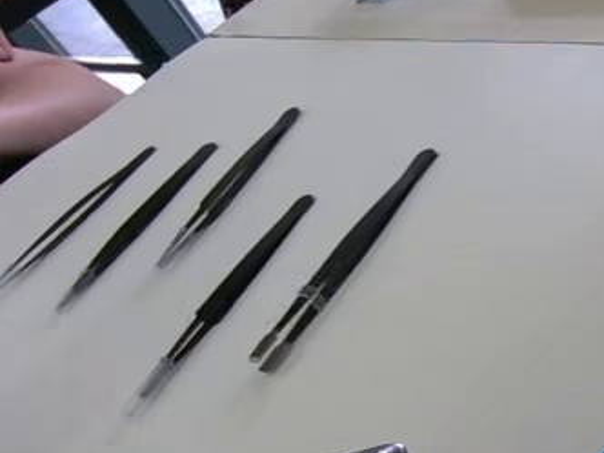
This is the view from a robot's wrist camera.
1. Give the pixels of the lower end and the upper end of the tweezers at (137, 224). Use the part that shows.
(57, 310) and (213, 142)
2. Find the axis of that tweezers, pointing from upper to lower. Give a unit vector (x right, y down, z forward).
(-0.53, 0.70, -0.49)
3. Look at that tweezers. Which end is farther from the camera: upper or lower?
upper
